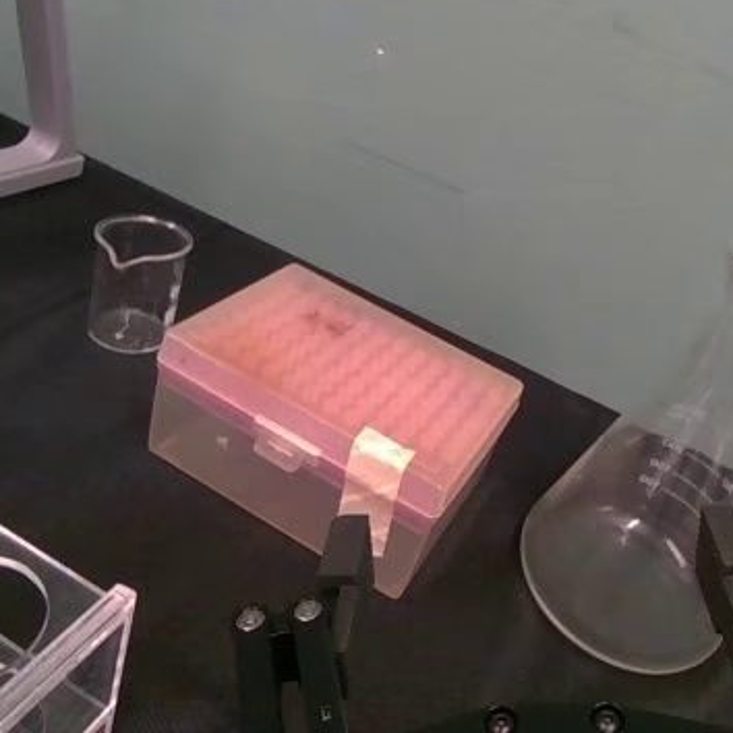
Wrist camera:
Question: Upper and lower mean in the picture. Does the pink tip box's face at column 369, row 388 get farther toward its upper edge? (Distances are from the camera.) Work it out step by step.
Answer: Normal (right, down, forward): (0.23, -0.79, -0.57)
Result: yep

